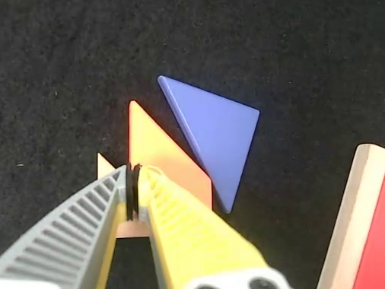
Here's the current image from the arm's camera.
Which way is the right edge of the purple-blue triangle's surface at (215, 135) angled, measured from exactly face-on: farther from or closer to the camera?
Farther.

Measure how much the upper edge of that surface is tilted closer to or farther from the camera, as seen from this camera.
4 degrees farther.

